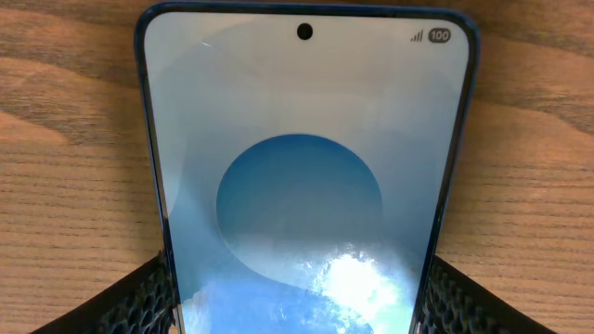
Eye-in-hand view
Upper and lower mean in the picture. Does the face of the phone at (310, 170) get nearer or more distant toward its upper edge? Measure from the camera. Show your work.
Normal (right, down, forward): x=-0.02, y=0.35, z=-0.94
Result: nearer
